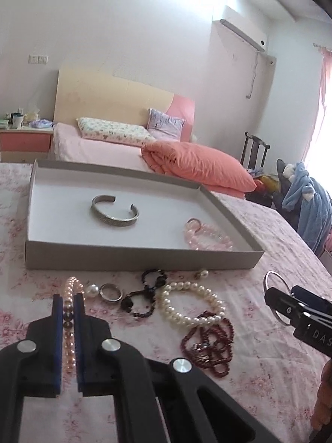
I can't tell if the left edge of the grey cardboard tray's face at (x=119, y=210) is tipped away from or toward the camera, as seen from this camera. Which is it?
toward the camera

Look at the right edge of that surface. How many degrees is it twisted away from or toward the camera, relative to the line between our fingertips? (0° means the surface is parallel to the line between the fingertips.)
6° away from the camera

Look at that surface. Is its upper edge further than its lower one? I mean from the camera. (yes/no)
yes

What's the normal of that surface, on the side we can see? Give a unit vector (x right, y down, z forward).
x=0.36, y=-0.80, z=-0.47

